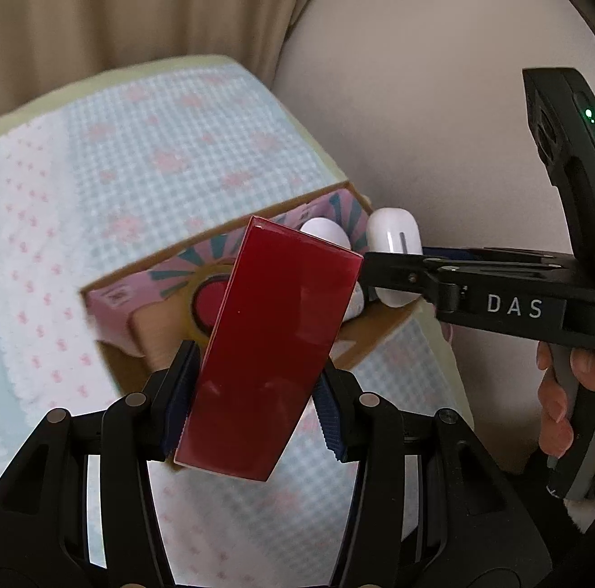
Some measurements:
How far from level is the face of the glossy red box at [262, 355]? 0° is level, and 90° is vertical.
27°
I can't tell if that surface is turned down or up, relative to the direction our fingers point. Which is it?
up
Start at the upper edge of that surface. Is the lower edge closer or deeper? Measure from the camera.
deeper
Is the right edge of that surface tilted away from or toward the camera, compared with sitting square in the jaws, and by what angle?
0°
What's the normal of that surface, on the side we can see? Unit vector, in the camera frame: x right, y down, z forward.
x=0.17, y=0.15, z=-0.97
